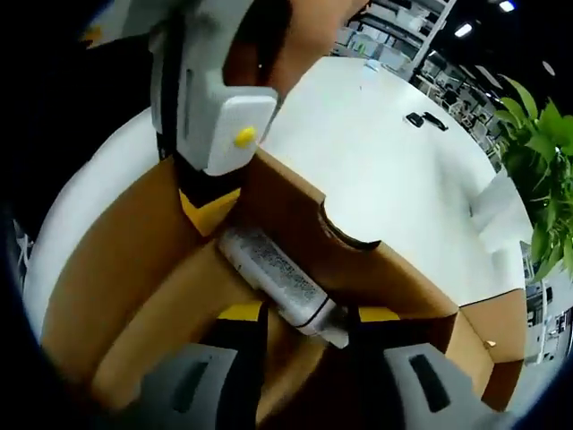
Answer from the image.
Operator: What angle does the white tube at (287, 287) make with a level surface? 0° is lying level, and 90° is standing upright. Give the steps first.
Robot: Ends: left (229, 227); right (350, 342)
Axis, right to left (right, down, forward): [-0.71, -0.67, 0.24]
Up: [0.18, -0.48, -0.86]
Result: 1 degree
